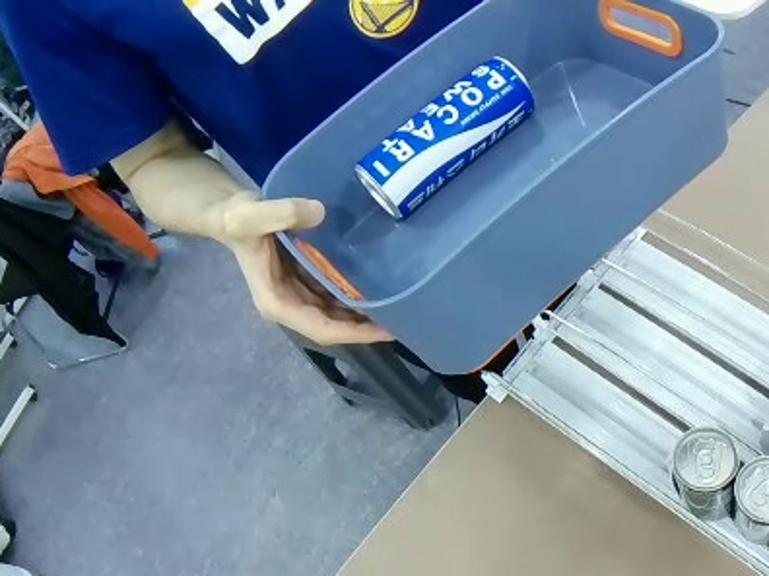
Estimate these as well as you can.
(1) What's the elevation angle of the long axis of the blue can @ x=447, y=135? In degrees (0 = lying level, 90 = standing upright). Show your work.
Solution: Ends: right x=522, y=76; left x=375, y=197
Axis, left to right (right, down, forward): [0.73, -0.68, -0.02]
Up: [-0.43, -0.48, -0.76]
Result: 2°
